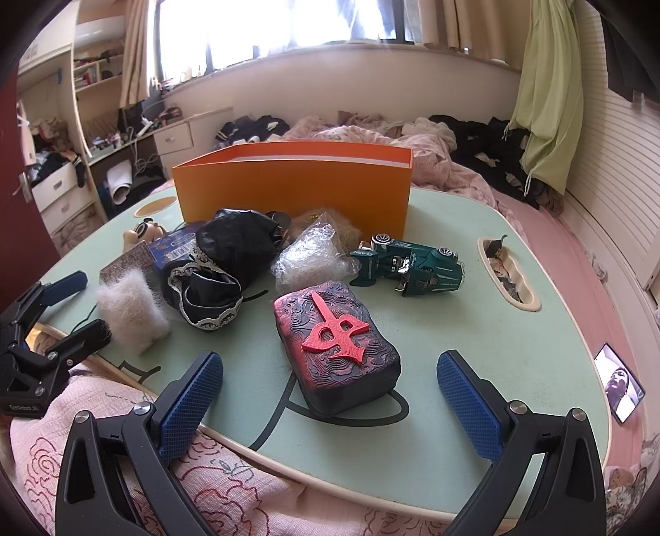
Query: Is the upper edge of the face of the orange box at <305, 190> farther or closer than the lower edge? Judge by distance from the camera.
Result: Closer
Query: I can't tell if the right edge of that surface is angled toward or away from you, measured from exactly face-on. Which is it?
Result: Toward
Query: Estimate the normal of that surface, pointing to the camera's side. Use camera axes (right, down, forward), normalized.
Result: (-0.29, 0.58, -0.76)
